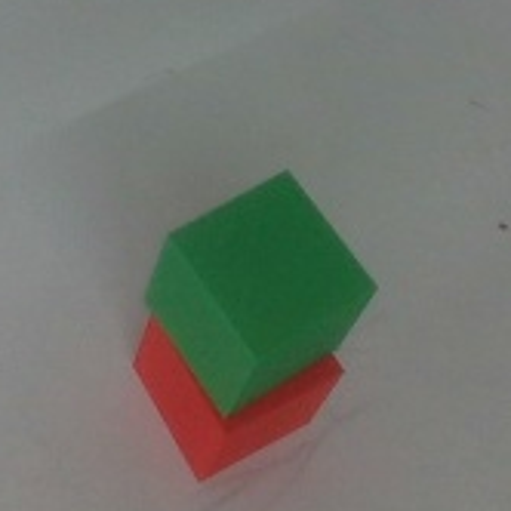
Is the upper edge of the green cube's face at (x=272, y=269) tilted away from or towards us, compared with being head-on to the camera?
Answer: away from us
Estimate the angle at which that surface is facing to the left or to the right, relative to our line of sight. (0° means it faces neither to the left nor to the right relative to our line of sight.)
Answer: 10° to the right
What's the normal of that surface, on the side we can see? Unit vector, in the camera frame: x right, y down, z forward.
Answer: (0.15, -0.37, -0.91)
